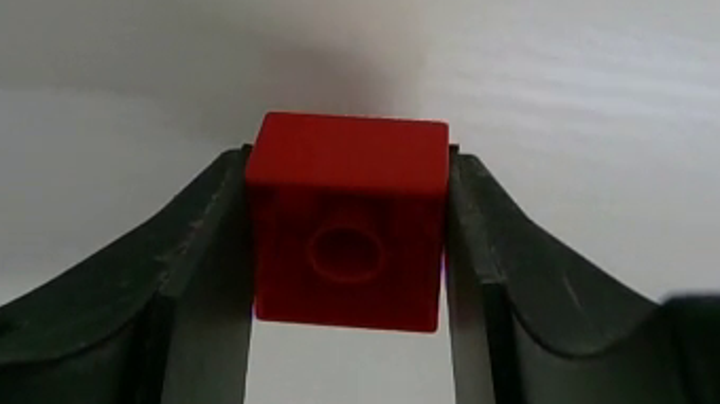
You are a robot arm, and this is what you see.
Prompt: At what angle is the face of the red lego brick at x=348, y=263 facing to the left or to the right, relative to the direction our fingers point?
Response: 4° to the left

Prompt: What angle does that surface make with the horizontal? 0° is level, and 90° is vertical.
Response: 11°

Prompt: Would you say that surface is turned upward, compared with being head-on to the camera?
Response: Nope

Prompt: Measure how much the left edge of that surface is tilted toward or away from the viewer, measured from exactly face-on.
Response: 8° away from the viewer

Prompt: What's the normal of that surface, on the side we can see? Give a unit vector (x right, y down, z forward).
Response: [-0.09, 0.61, -0.79]

